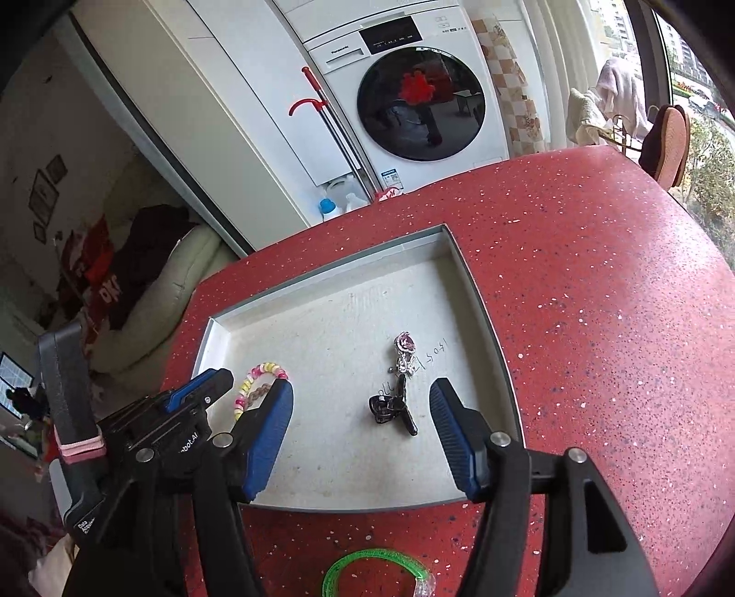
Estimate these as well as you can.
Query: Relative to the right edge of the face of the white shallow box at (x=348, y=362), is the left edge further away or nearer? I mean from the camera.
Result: Further away.
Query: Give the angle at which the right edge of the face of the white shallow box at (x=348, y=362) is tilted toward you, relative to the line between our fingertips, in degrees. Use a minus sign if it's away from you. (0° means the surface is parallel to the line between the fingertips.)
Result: 25
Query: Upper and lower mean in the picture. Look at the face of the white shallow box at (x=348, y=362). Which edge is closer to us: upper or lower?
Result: Lower.
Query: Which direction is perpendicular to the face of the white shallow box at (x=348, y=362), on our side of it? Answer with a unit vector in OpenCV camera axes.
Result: (-0.40, -0.59, -0.70)
